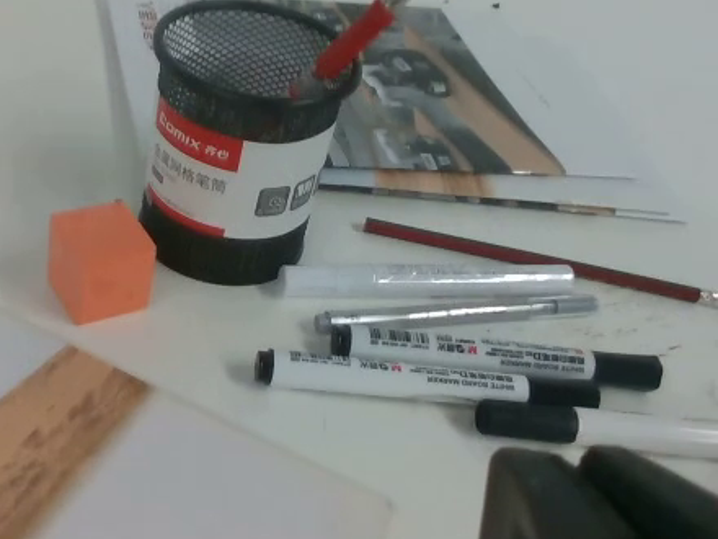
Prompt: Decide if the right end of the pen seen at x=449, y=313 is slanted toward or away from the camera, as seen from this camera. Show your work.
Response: Ends: right x=596, y=304; left x=313, y=322
Axis, left to right (right, down, forward): x=0.88, y=-0.04, z=0.47
Result: away from the camera

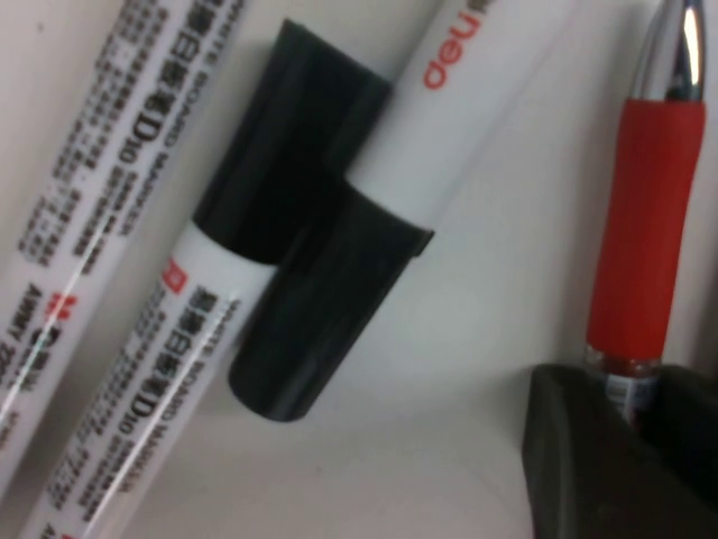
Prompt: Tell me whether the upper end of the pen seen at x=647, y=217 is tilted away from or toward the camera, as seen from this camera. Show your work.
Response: Ends: upper x=685, y=0; lower x=611, y=418
Axis, lower to upper (right, down, forward): x=0.06, y=-0.96, z=-0.26
Result: toward the camera

